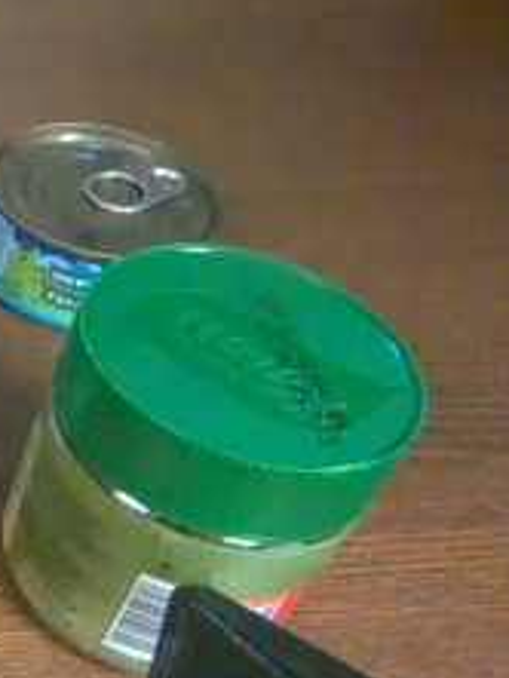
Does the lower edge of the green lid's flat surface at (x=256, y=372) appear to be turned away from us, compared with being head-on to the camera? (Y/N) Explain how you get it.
Normal (right, down, forward): (0.33, -0.69, -0.64)
Result: N
